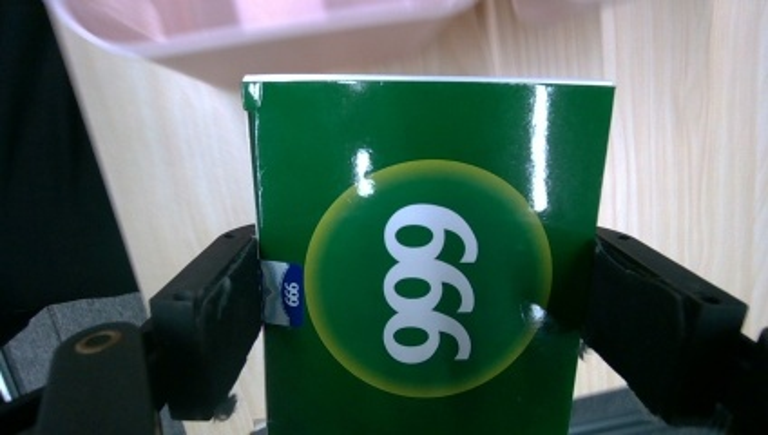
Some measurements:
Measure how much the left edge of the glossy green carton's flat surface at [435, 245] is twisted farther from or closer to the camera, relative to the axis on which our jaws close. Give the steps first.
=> Normal (right, down, forward): [-0.03, 0.19, -0.98]
Line between the fingertips: [1.00, 0.01, 0.01]
Result: 2° farther from the camera
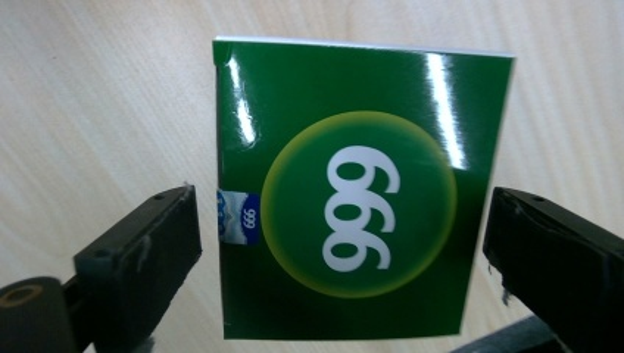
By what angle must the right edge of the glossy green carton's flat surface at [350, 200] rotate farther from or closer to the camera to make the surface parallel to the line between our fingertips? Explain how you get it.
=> Normal (right, down, forward): [0.07, 0.26, -0.96]
Line between the fingertips: [1.00, 0.01, 0.01]
Result: turn it 4° closer to the camera
